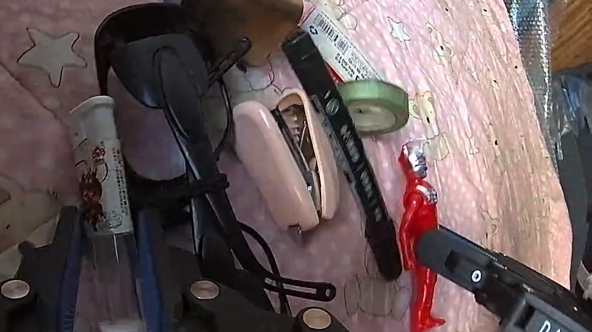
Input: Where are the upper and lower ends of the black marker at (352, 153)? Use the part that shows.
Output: (292, 33) and (394, 280)
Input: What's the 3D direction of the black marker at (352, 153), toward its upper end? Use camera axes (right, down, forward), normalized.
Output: (-0.43, -0.89, -0.17)
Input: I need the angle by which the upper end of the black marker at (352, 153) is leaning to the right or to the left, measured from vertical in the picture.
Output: 22 degrees left
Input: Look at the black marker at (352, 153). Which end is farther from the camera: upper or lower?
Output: Lower
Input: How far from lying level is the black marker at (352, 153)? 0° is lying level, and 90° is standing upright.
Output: 7 degrees
